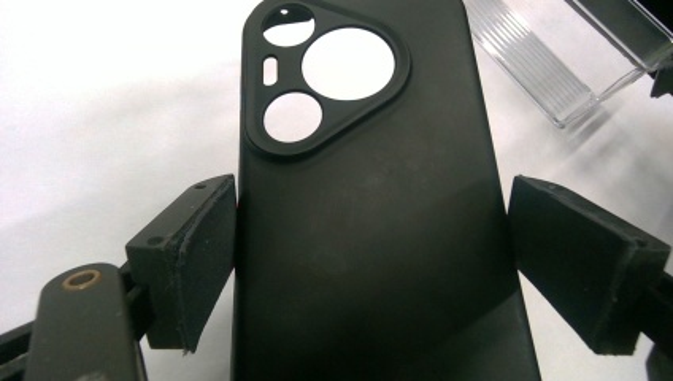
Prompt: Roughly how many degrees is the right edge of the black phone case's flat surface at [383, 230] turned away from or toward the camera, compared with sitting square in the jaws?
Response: toward by 3°

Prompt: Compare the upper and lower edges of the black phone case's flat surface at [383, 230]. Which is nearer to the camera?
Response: lower

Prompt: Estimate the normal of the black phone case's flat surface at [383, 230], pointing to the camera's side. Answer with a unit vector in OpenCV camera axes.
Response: x=-0.05, y=-0.28, z=-0.96

